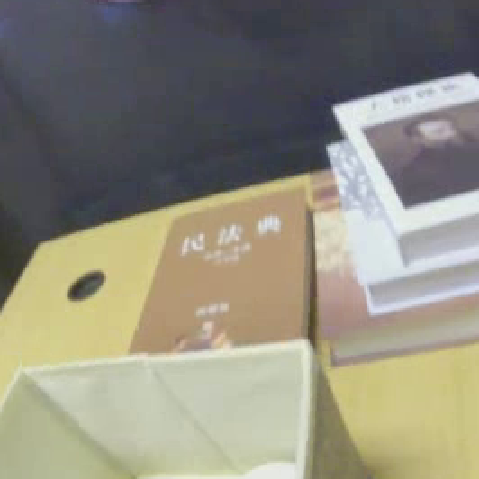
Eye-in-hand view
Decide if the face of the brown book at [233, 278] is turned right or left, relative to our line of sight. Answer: Left.
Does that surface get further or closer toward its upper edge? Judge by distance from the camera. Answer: Further.
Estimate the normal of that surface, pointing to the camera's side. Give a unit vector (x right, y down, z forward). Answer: (-0.40, -0.75, -0.53)
